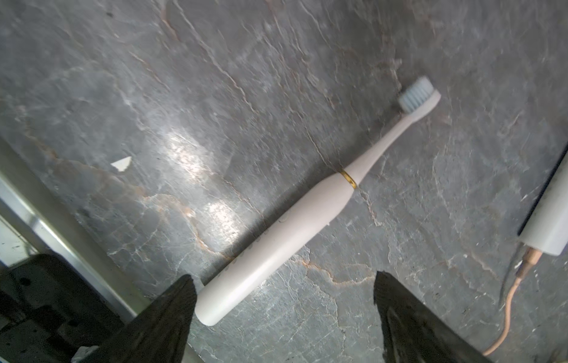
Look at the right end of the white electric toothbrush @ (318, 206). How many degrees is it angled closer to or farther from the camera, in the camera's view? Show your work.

Ends: right (439, 88); left (199, 320)
Axis, left to right (right, down, forward): [0.74, -0.67, -0.06]
Result: closer by 2 degrees

